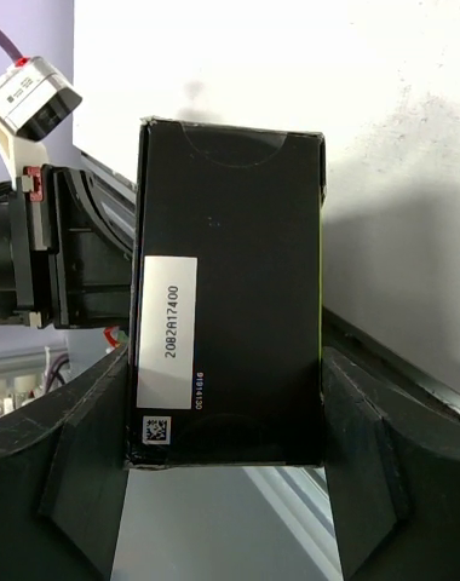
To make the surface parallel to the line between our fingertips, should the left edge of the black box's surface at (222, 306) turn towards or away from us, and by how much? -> turn it away from us by 3 degrees
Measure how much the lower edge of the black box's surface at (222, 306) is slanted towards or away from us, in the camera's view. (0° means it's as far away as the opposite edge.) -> towards by 7 degrees
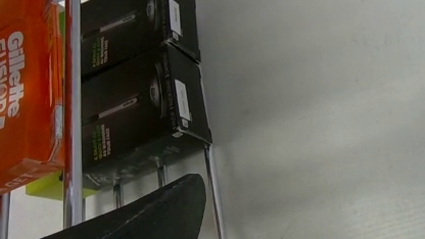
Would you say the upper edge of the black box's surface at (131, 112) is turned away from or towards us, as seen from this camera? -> away
